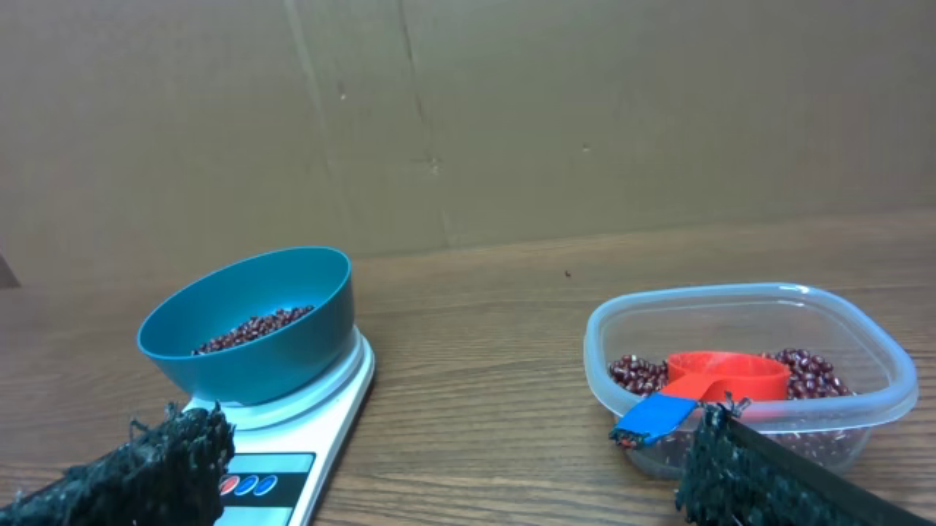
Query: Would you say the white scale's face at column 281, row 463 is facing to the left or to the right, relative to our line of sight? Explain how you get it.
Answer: Normal (right, down, forward): x=-0.16, y=-0.84, z=-0.52
Result: to the left
